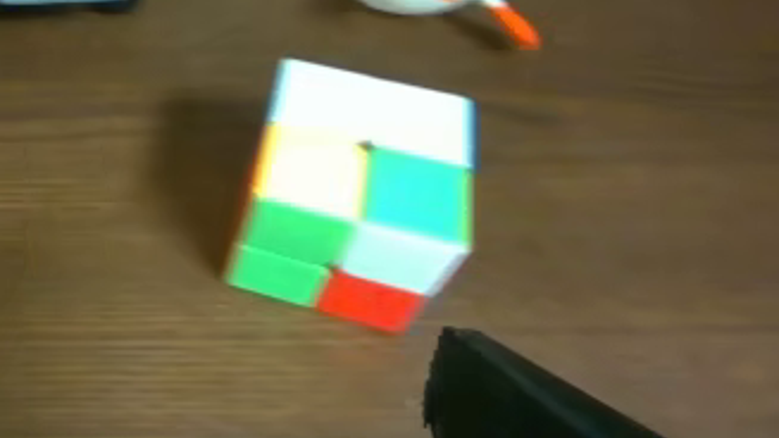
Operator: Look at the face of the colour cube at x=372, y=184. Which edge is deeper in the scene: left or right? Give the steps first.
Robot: Normal (right, down, forward): x=0.31, y=-0.52, z=-0.80
Result: Right.
